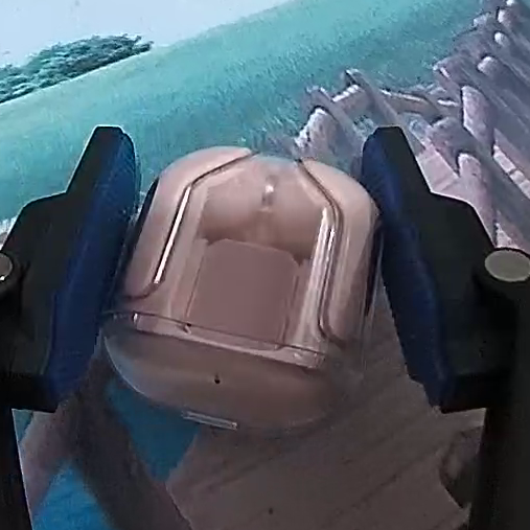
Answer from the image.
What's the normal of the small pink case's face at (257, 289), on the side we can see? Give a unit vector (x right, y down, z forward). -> x=0.09, y=-0.28, z=-0.96
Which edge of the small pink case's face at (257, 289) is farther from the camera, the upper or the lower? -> Upper
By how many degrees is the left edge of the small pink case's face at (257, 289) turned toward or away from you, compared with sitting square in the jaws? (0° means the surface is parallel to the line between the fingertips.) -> Toward by 3 degrees
